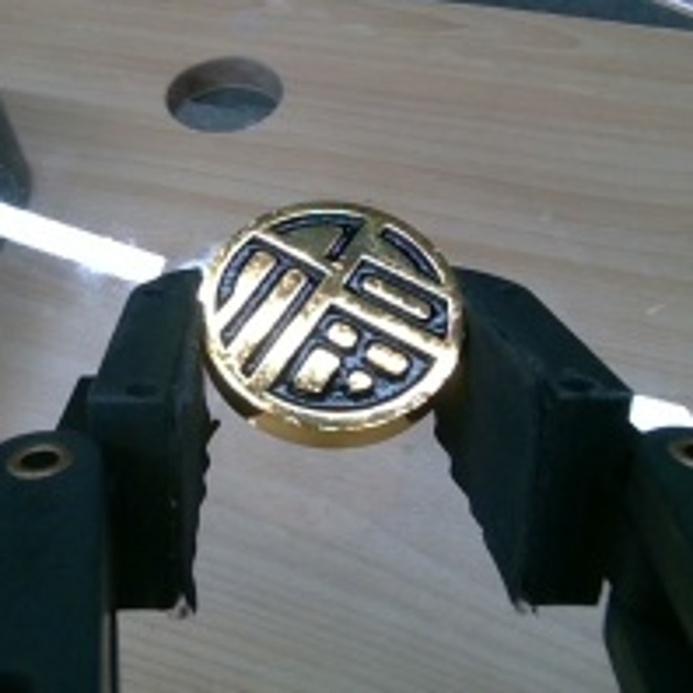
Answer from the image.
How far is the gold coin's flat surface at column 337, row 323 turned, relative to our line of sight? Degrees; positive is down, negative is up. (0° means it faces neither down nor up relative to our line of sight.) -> -27
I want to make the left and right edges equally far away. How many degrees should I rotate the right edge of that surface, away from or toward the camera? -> 0°
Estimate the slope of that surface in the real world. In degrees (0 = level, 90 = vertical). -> 7°
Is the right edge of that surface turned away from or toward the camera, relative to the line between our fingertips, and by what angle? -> toward by 5°
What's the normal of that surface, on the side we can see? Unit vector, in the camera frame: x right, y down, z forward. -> x=0.02, y=-0.42, z=-0.91
